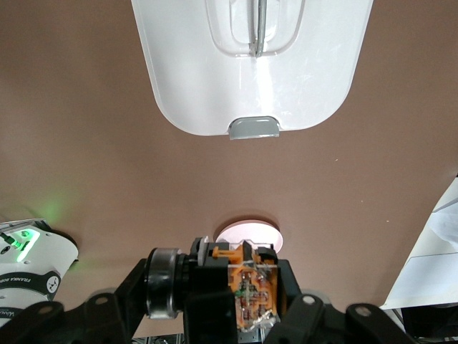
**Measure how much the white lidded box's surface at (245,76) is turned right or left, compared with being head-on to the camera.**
7° right.

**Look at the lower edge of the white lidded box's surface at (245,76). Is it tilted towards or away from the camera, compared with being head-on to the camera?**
Away from the camera.

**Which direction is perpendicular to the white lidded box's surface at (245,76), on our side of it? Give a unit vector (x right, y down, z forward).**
x=0.06, y=0.63, z=-0.78

